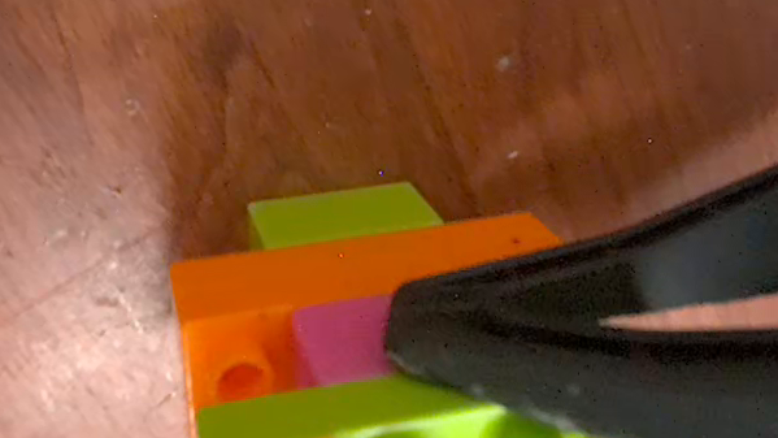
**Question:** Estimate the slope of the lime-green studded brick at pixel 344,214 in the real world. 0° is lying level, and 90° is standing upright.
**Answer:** 1°.

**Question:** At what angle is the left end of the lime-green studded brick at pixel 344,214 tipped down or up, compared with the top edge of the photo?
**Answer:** 7° down.

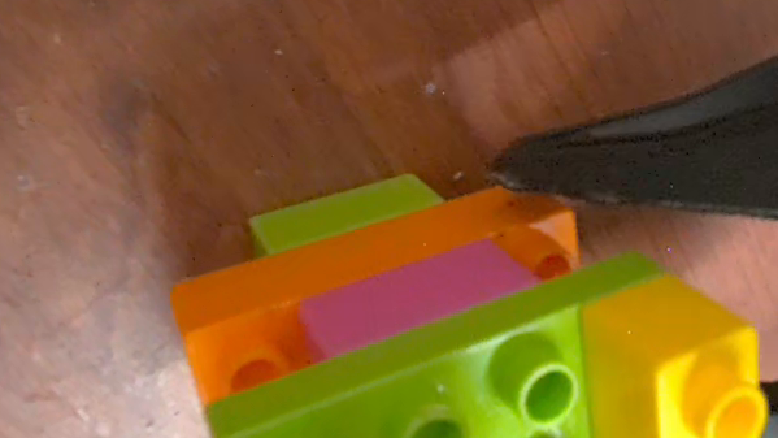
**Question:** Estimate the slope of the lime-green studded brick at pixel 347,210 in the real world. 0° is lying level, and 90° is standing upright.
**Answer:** 1°.

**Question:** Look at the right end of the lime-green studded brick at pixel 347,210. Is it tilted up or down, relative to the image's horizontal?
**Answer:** Up.

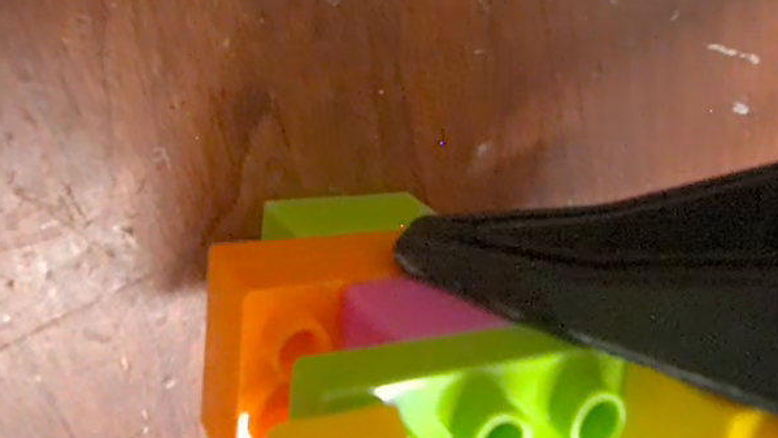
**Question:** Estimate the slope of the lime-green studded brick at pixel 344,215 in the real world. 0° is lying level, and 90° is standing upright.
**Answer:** 5°.

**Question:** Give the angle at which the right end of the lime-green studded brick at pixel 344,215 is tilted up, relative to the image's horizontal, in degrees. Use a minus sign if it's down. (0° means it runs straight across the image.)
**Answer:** 6

